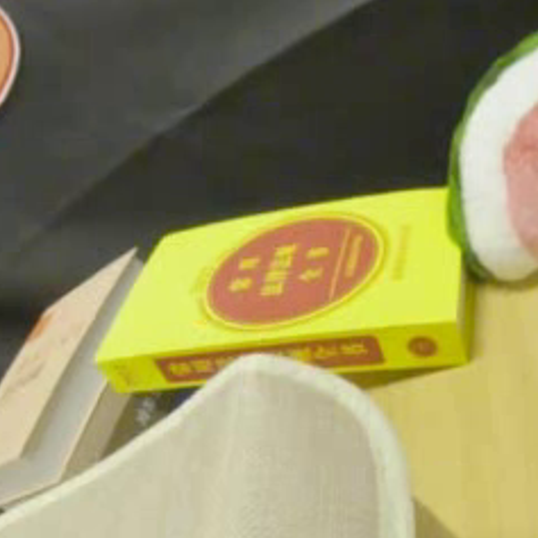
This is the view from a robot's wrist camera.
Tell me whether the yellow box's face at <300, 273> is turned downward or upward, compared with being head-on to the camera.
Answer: Upward
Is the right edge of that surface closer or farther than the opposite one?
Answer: Closer
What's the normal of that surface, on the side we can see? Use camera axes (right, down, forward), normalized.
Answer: [-0.36, -0.75, -0.55]
